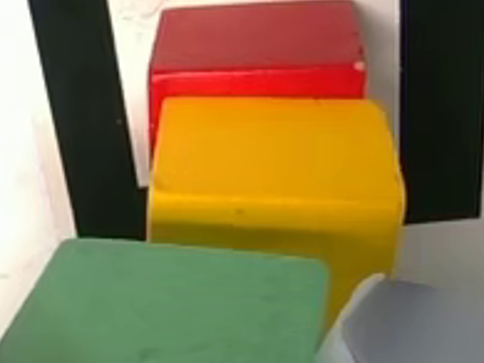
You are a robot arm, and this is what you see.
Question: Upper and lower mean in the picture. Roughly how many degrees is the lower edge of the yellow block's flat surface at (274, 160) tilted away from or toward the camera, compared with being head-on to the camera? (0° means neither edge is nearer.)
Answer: 63° toward the camera

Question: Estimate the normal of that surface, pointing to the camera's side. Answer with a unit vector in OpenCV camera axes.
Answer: [0.05, -0.88, -0.48]

